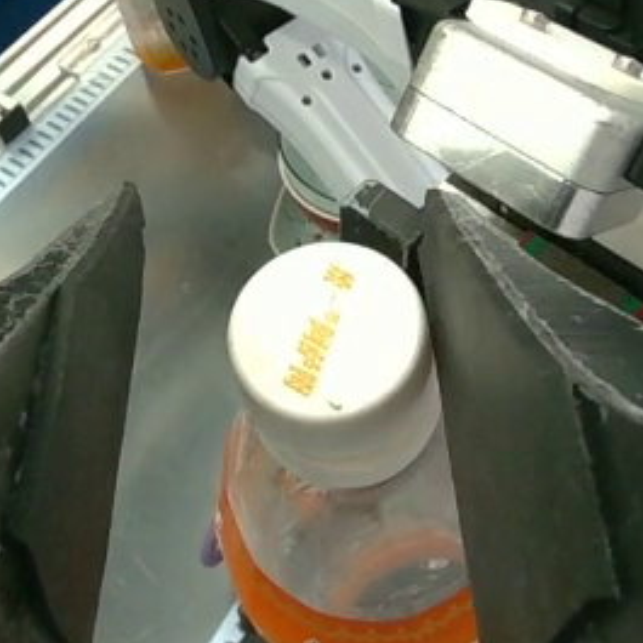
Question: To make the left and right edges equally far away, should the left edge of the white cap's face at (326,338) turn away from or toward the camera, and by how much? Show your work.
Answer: Normal (right, down, forward): (-0.10, -0.48, -0.87)
Result: Turn it 6° toward the camera.

